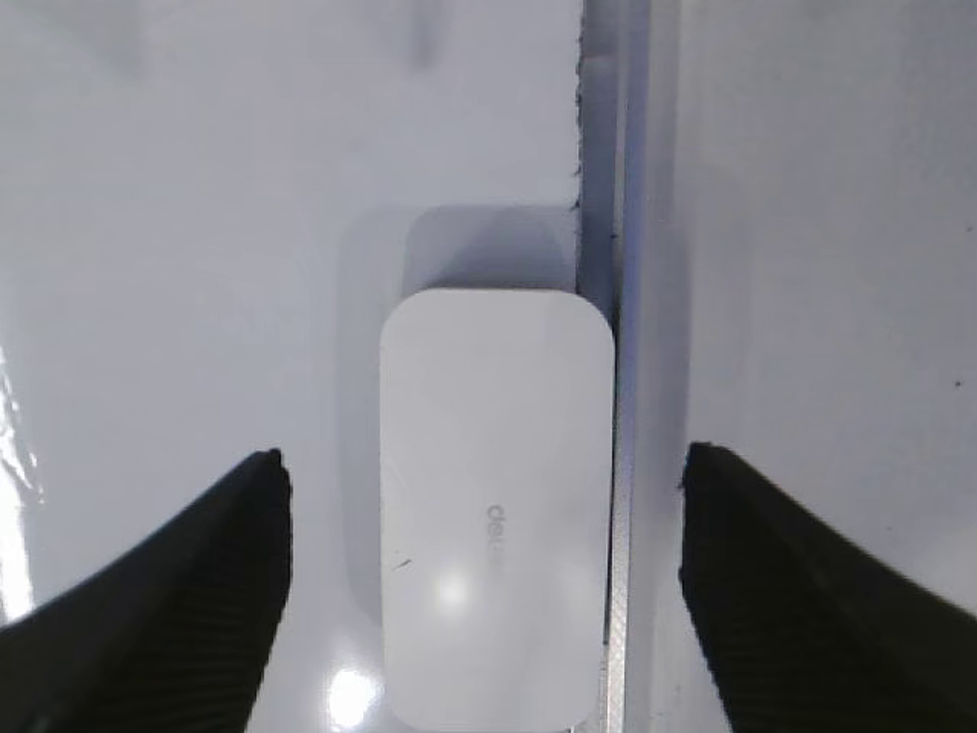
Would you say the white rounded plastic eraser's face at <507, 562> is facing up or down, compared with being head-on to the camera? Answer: Down.
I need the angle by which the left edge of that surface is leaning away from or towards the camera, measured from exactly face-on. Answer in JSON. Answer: {"direction": "towards", "degrees": 2}
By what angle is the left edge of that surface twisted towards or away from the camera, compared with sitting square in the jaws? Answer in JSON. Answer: {"direction": "away", "degrees": 1}
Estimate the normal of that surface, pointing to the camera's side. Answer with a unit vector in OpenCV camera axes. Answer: [0.01, 0.26, -0.97]
